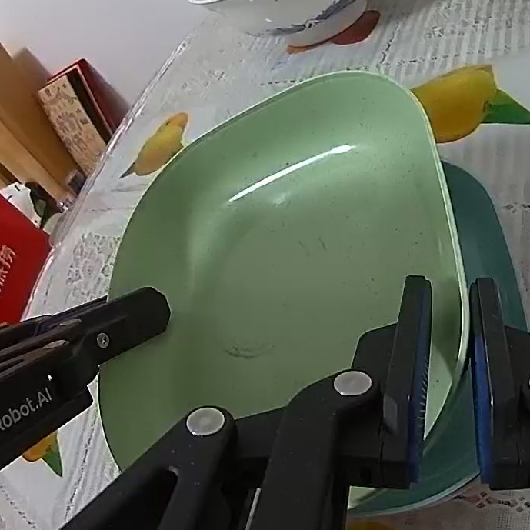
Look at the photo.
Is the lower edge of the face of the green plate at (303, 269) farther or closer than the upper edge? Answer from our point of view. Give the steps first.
Normal (right, down, forward): [-0.64, -0.36, -0.67]
Result: closer
